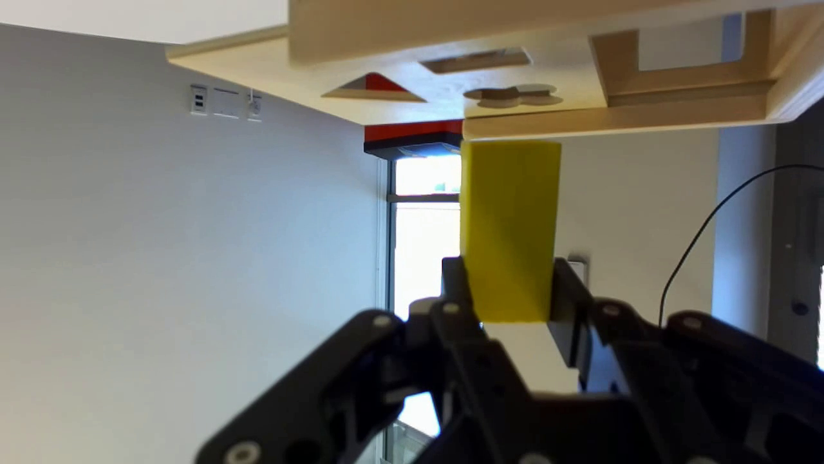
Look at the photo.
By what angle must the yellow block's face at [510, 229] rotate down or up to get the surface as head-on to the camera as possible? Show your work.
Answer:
Normal (right, down, forward): (-0.04, 0.10, -0.99)
Result: Turn it 6 deg up.
